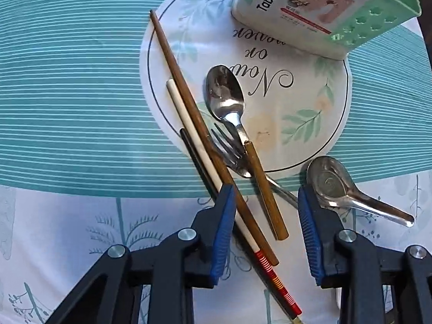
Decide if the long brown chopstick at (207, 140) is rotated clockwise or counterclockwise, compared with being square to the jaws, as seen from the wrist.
Counterclockwise.
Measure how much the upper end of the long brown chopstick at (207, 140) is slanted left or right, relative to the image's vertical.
Left by 26°.
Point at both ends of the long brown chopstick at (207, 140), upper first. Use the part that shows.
(151, 10) and (275, 265)
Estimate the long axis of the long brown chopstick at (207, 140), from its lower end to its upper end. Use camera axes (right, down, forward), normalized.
[-0.45, -0.89, -0.07]
